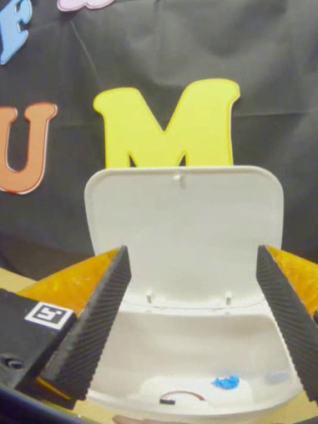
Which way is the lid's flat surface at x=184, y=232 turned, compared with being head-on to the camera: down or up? Down.
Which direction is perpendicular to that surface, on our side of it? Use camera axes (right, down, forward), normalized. [-0.19, 0.36, -0.91]
